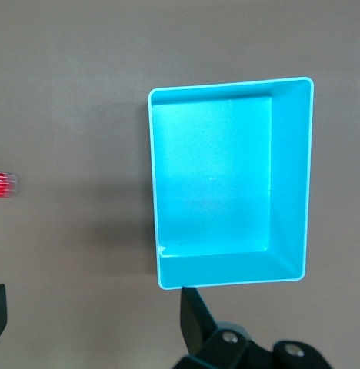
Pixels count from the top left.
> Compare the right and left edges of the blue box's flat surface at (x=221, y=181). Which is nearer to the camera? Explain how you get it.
Normal (right, down, forward): [0.19, 0.18, -0.97]
Result: The left edge
